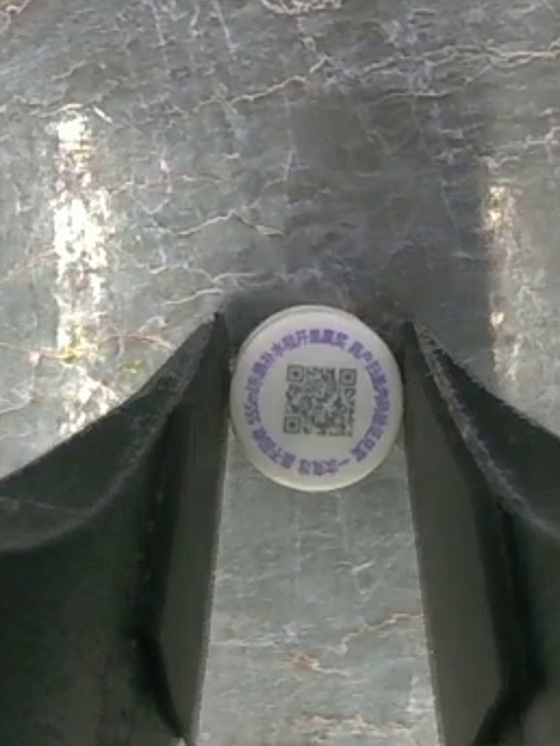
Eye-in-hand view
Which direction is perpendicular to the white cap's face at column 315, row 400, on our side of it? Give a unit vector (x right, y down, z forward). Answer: (-0.03, 0.19, -0.98)
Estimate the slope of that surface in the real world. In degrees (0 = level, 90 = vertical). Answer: 9 deg
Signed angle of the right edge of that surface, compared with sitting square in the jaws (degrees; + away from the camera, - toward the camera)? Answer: 1
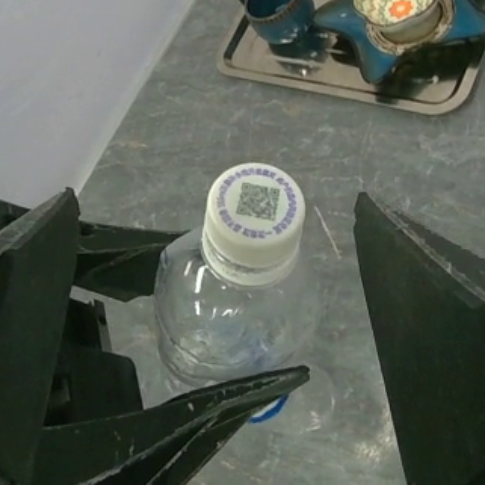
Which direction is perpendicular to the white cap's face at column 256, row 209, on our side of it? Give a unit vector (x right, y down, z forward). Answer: (-0.01, -0.45, -0.89)
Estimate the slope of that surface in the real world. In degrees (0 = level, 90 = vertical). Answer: 27 deg
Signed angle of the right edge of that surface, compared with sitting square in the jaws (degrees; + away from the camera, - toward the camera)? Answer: -2
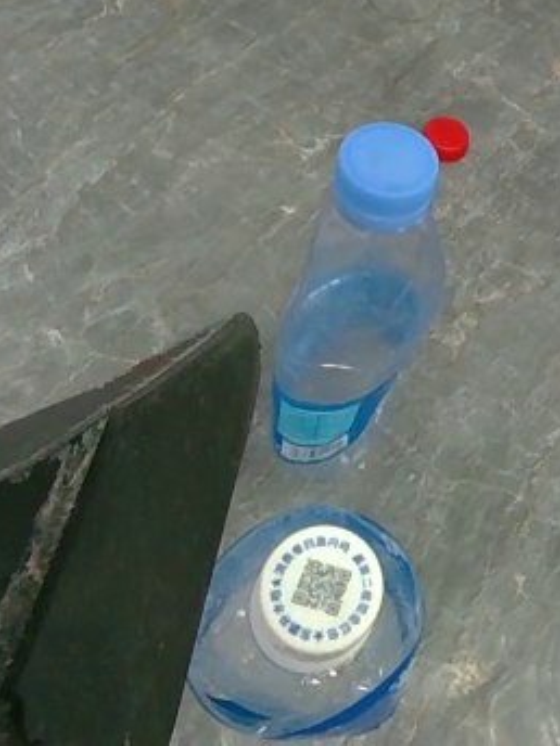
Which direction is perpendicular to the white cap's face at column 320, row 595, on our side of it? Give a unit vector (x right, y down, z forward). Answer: (0.06, -0.42, -0.90)
